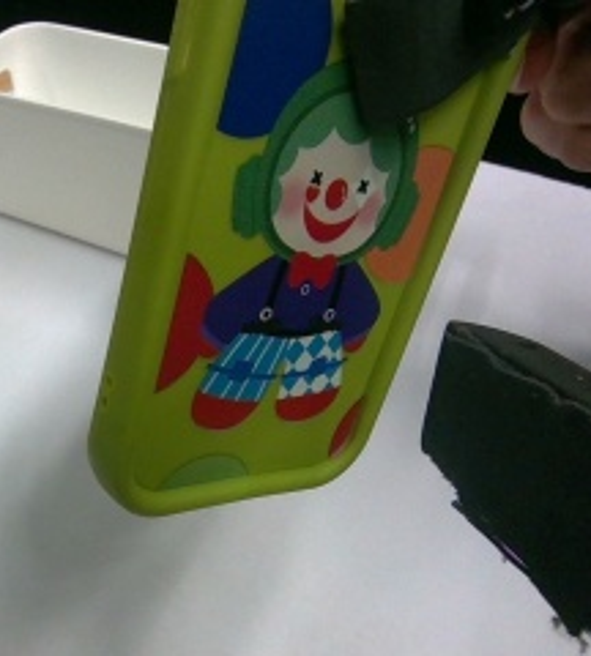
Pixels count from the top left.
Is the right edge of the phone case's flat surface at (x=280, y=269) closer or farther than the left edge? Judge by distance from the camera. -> Farther.
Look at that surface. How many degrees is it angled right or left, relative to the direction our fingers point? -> Right by 26°.
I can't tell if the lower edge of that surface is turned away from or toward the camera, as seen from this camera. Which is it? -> Away from the camera.
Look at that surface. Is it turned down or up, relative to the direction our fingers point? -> Down.
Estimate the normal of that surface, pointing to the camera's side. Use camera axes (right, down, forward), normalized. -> (0.64, 0.40, -0.65)
